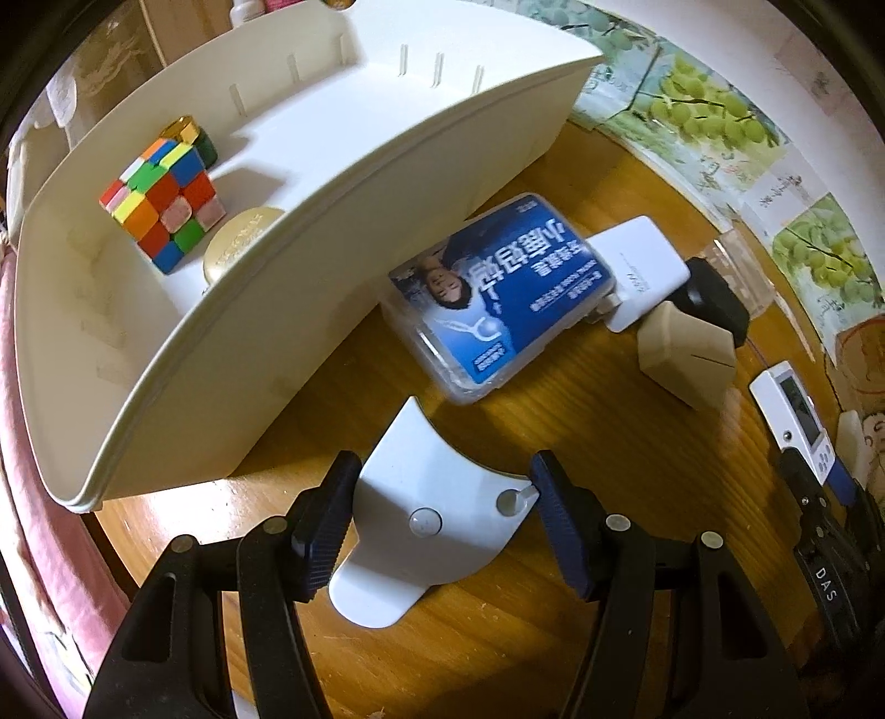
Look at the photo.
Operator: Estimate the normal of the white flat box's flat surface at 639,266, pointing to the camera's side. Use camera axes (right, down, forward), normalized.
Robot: [0.09, -0.29, -0.95]
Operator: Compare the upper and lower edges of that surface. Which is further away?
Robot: upper
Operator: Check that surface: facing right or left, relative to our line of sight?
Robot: right
